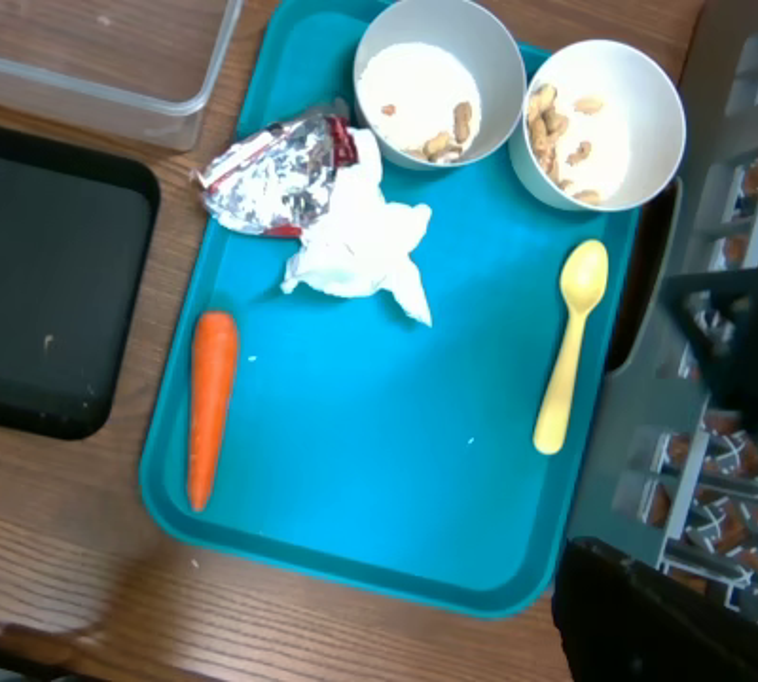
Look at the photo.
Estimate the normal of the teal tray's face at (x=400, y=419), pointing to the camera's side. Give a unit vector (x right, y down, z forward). x=0.27, y=-0.05, z=-0.96
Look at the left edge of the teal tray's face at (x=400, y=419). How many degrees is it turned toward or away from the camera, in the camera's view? Toward by 17°.
